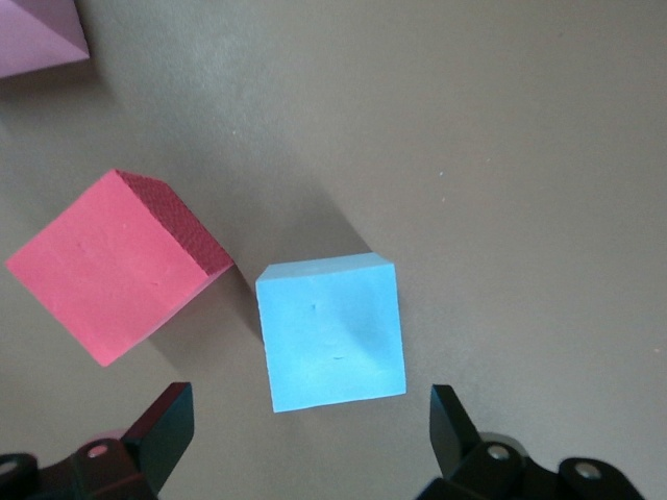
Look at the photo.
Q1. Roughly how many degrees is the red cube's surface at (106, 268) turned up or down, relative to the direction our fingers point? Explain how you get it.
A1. Normal (right, down, forward): x=0.05, y=0.08, z=-1.00
Fingers: x=0.01, y=-0.08, z=1.00
Result: 0°.

